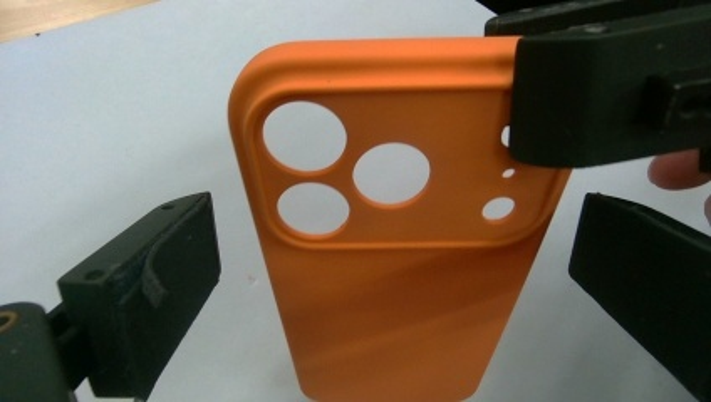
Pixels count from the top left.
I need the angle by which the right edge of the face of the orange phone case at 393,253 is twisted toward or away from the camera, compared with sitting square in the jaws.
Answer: 0°
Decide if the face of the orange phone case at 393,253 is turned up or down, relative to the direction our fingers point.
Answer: Down
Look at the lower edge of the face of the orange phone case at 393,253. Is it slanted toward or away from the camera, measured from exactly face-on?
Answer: Away
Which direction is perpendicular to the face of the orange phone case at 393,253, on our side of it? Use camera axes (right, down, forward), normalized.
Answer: x=-0.01, y=0.62, z=-0.79
